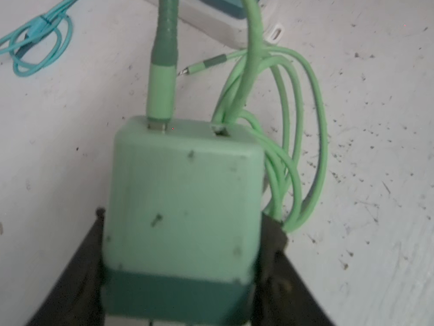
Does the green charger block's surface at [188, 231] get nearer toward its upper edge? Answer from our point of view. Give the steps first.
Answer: Normal (right, down, forward): x=0.10, y=0.27, z=-0.96
Result: yes
